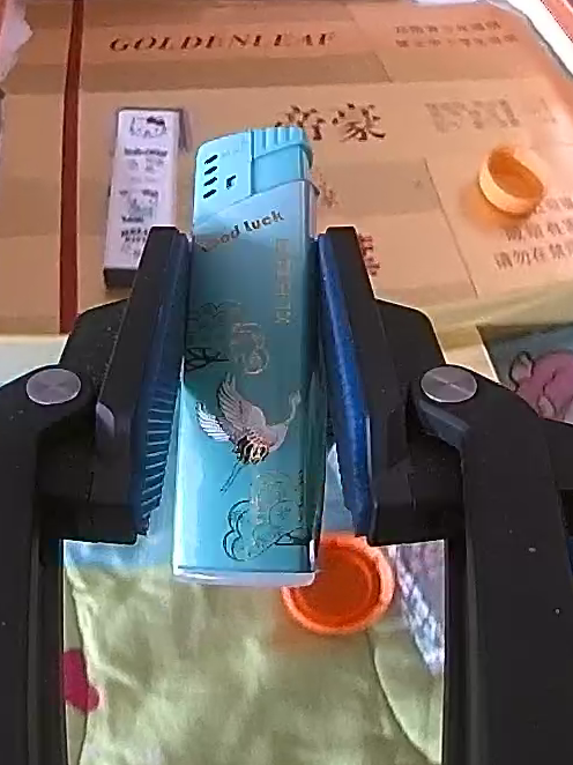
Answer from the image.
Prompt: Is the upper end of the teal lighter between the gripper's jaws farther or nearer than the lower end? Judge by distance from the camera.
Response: farther

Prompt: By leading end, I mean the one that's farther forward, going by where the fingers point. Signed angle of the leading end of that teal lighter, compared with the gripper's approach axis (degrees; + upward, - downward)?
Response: 38

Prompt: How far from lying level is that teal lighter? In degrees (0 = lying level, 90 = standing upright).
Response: 16°

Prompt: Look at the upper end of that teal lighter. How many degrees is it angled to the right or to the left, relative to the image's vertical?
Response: right by 1°

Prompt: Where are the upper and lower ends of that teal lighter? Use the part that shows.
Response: x=260, y=125 and x=250, y=585

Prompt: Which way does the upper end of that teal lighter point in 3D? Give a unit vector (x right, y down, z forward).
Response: x=0.00, y=-0.98, z=0.19

